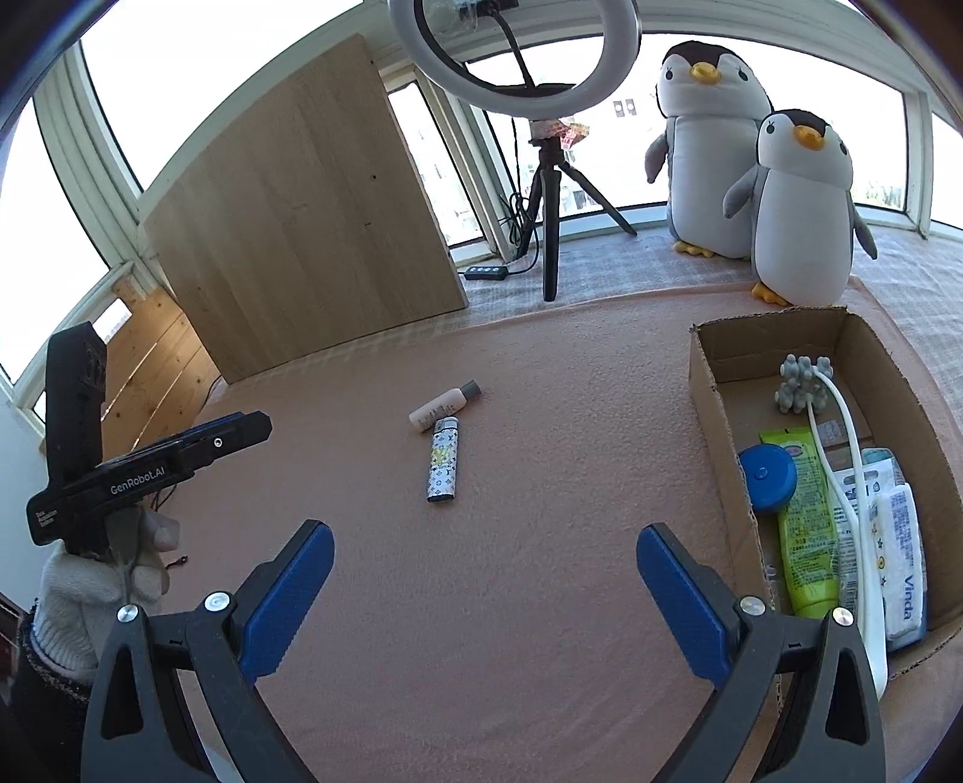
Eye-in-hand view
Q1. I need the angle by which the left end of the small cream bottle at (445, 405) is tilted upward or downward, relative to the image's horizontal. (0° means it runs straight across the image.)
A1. Down by 30°

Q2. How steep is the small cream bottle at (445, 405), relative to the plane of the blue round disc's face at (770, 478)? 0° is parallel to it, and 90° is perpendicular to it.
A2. 15°

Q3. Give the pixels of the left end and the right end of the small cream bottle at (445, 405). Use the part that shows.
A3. (411, 424) and (478, 386)

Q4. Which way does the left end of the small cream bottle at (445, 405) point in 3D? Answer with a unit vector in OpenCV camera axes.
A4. [-0.86, 0.49, -0.14]

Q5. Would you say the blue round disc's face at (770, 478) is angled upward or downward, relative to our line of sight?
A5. Up

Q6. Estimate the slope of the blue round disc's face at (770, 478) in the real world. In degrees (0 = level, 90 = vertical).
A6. 21°

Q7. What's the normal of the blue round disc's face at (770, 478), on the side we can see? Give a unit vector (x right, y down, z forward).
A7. [-0.61, -0.68, -0.41]

